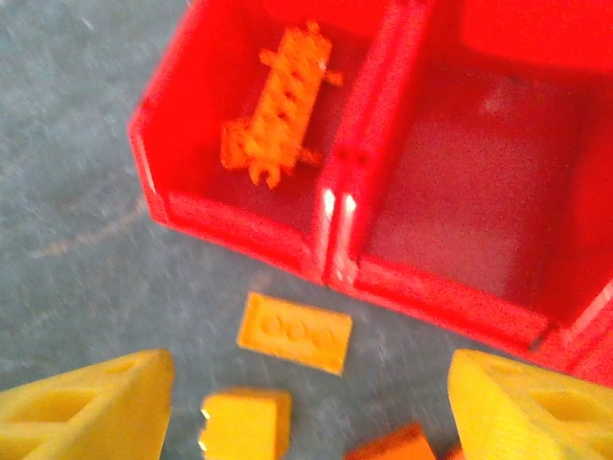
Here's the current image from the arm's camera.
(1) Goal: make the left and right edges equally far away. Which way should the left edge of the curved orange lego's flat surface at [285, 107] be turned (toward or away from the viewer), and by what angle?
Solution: turn it away from the viewer by 7 deg
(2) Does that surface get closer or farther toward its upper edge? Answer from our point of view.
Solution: farther
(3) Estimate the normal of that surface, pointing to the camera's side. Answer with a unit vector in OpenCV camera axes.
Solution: [0.15, -0.21, -0.97]
